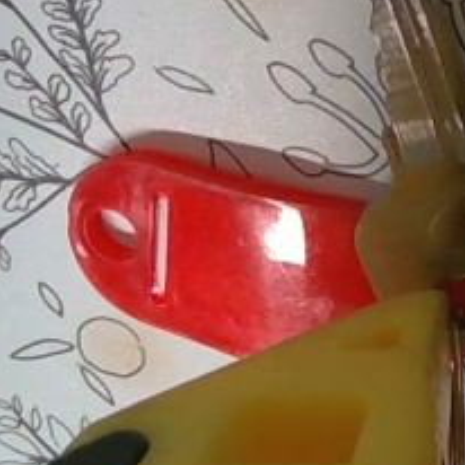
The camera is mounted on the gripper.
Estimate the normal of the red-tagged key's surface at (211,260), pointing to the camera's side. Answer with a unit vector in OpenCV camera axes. [-0.43, 0.47, -0.77]
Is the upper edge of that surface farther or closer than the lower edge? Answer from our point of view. Closer
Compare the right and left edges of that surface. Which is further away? Left
